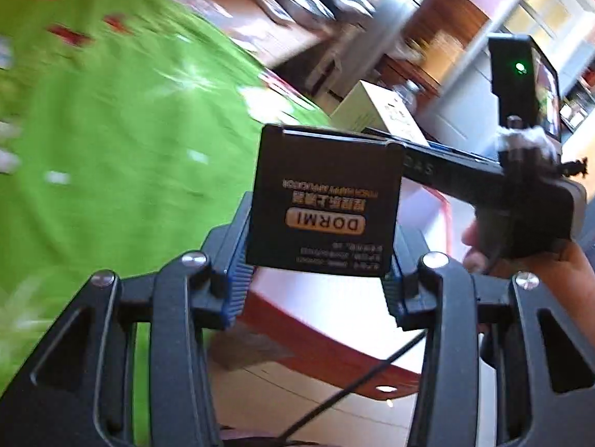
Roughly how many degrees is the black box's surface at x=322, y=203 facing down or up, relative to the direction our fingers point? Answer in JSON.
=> {"direction": "up", "degrees": 22}
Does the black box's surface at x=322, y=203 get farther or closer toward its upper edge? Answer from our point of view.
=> closer
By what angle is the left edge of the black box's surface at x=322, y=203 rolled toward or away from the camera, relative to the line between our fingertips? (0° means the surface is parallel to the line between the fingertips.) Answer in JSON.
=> {"direction": "away", "degrees": 4}
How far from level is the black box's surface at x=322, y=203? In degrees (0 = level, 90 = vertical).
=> 57°
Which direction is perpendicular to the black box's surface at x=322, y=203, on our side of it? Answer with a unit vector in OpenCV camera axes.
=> x=-0.11, y=0.21, z=-0.97
